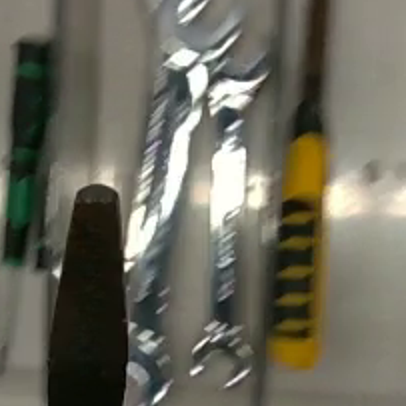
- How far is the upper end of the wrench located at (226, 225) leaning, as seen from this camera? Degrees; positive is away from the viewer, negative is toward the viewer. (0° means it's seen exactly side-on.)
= 3
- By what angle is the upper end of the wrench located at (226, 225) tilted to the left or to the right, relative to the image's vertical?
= 2° to the right.
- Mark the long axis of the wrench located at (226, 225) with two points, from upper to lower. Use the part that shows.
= (232, 54) and (220, 388)
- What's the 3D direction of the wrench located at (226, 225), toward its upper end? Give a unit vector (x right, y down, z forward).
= [0.03, -1.00, 0.07]
